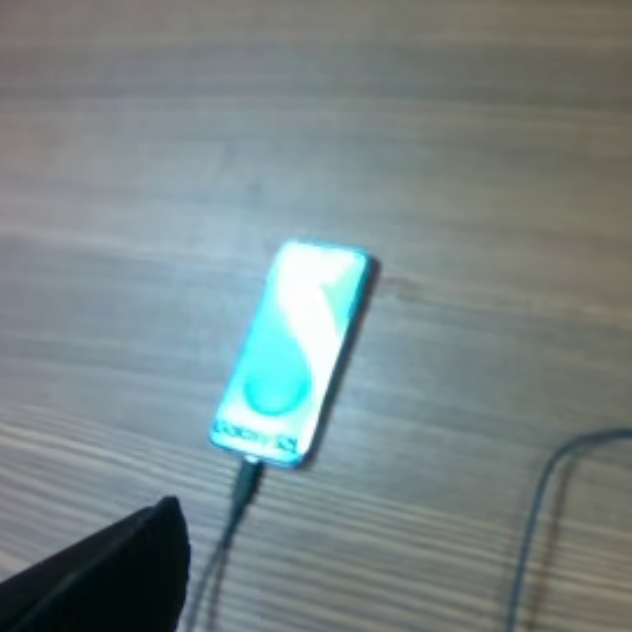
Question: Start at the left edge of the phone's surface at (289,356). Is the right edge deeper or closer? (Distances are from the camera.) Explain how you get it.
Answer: Normal (right, down, forward): [-0.46, -0.33, -0.82]
Result: Closer

